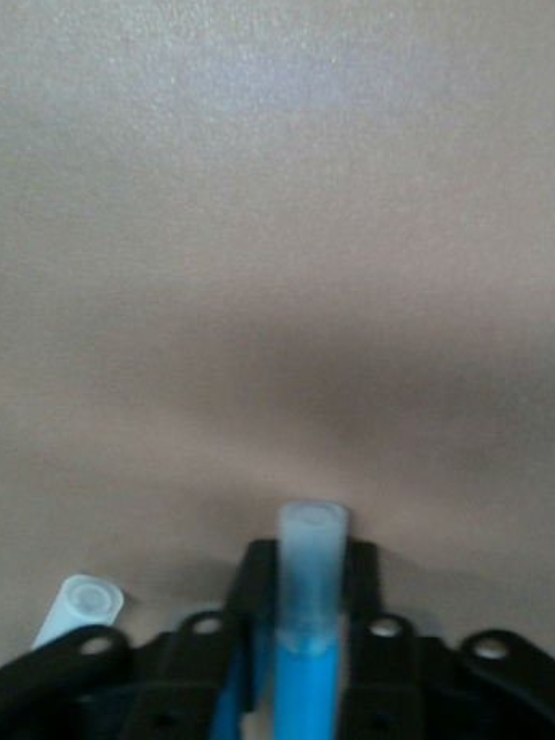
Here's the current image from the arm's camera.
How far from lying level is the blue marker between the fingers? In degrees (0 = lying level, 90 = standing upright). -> 10 degrees
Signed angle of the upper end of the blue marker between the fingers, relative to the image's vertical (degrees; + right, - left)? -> 2
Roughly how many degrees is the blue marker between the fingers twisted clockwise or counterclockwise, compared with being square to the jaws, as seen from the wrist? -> 3 degrees clockwise
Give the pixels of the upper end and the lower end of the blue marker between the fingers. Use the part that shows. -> column 311, row 502 and column 302, row 739
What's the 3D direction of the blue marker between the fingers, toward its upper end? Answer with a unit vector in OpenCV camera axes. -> x=0.03, y=-1.00, z=-0.07
